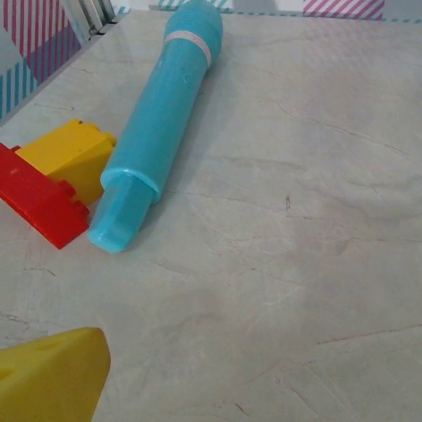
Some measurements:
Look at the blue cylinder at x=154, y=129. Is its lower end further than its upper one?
Nope.
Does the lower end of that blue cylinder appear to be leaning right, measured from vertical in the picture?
Nope.
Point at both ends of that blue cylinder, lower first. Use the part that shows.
x=104, y=250 and x=208, y=2
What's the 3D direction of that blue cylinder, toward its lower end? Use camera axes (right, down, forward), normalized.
[-0.18, 0.81, -0.56]
